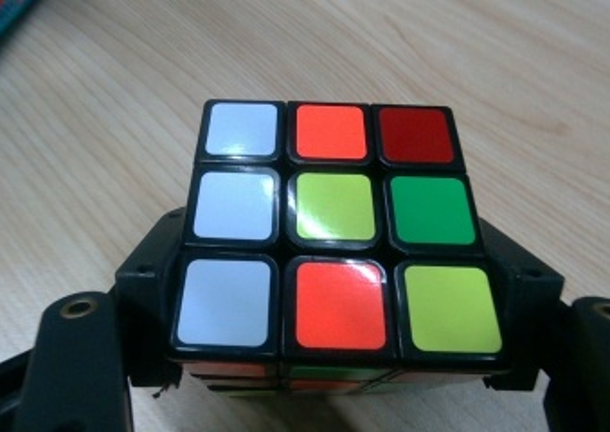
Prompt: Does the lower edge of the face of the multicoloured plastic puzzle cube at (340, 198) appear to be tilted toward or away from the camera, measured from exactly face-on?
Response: toward the camera

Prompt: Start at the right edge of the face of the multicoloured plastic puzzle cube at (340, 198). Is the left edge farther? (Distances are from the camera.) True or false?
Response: false

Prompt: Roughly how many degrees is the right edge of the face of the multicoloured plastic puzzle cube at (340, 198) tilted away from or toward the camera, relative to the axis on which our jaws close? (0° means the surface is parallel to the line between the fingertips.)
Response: 0°

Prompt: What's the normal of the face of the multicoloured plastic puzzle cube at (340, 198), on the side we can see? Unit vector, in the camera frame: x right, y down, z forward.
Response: [0.07, -0.45, -0.89]

